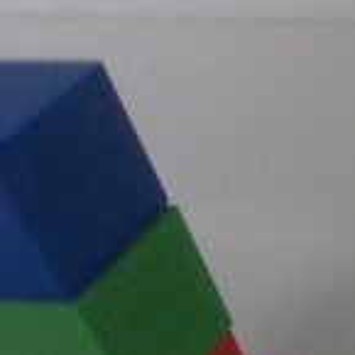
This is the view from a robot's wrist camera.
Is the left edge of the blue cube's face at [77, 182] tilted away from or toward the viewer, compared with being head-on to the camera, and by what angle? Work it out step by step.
Normal (right, down, forward): x=0.79, y=0.09, z=-0.61
Result: toward by 48 degrees
